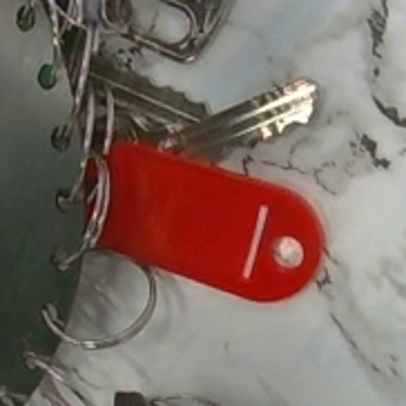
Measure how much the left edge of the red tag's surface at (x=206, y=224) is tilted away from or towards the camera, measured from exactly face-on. away by 16 degrees
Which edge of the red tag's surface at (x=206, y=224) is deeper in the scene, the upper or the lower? lower
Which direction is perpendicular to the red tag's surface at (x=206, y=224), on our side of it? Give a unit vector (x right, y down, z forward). [-0.28, 0.15, -0.95]
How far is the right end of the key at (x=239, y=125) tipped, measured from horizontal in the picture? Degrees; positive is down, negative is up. -20
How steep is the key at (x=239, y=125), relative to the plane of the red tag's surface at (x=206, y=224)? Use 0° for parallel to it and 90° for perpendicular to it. 4 degrees
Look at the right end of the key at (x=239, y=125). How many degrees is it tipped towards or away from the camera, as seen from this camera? towards by 19 degrees
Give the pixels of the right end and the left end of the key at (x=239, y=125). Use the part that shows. (x=319, y=96) and (x=162, y=153)
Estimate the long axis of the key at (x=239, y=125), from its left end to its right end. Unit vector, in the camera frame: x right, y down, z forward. [0.88, -0.28, -0.39]
